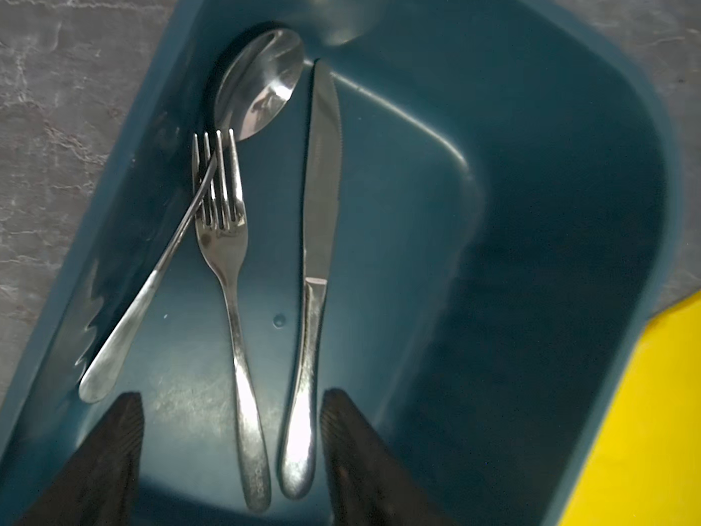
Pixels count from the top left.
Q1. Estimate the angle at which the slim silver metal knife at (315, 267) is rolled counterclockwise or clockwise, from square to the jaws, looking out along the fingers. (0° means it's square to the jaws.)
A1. 5° clockwise

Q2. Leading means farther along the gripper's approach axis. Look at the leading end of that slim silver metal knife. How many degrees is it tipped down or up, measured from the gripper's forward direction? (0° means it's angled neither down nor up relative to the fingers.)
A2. 66° up

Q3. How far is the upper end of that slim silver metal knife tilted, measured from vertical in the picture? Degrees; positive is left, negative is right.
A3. -5

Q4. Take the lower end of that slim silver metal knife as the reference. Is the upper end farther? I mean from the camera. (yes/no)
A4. No

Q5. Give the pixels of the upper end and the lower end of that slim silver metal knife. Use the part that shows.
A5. (331, 60) and (296, 500)

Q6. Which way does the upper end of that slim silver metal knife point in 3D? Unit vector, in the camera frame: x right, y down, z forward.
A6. x=0.10, y=-0.99, z=-0.12

